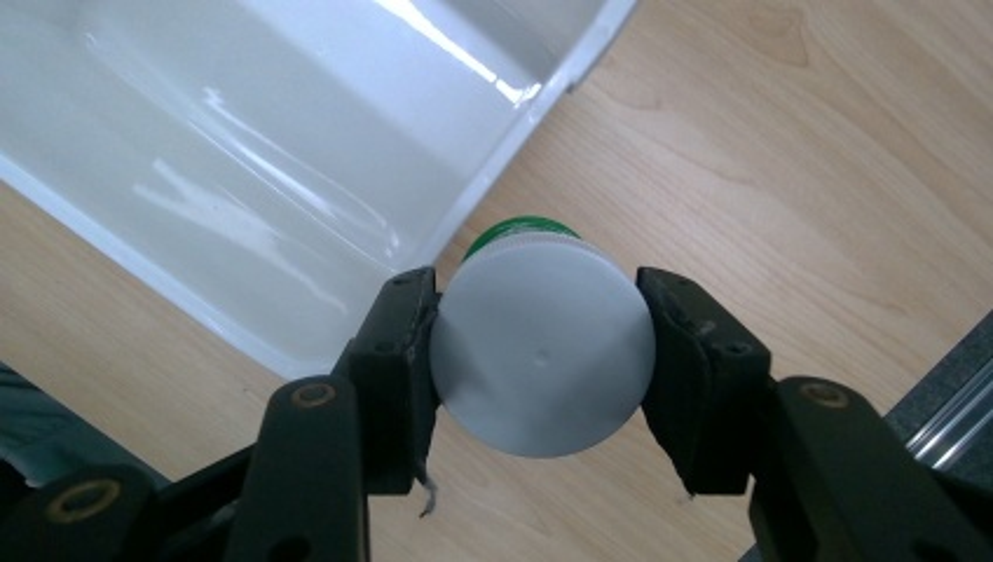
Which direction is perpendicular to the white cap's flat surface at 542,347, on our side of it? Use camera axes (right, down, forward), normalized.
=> [-0.02, 0.14, -0.99]
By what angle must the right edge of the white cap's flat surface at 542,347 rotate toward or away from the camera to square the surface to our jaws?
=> Turn it 2° away from the camera.
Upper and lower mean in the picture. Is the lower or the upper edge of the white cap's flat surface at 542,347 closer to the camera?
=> Upper.
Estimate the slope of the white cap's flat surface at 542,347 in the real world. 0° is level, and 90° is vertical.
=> 2°.
